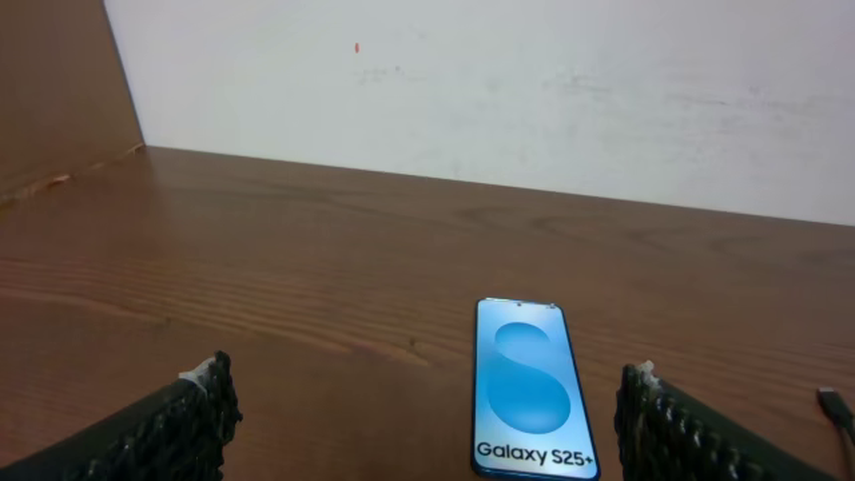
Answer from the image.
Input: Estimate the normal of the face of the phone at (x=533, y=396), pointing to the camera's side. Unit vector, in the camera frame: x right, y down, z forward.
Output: (0.03, -0.85, -0.52)
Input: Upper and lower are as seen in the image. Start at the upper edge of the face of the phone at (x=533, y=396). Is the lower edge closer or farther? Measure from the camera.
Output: Closer
